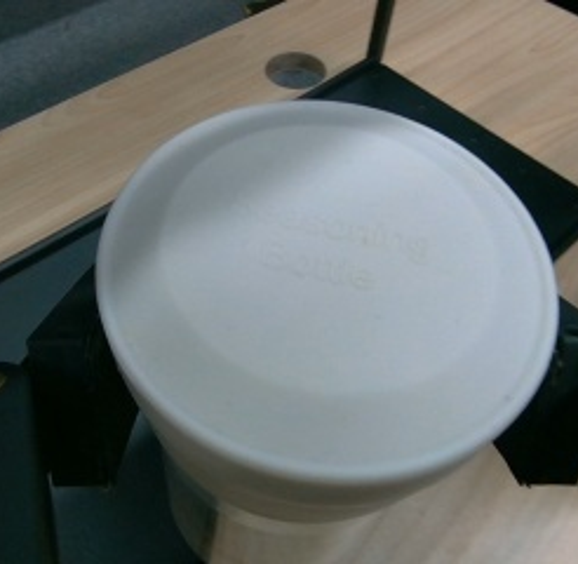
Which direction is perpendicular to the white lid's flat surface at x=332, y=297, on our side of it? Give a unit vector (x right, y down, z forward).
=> [0.09, -0.53, -0.84]
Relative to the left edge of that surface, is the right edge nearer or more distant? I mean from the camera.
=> more distant
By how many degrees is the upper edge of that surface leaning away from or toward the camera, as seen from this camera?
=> away by 31 degrees
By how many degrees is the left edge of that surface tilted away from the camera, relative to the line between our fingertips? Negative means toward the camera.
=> -2
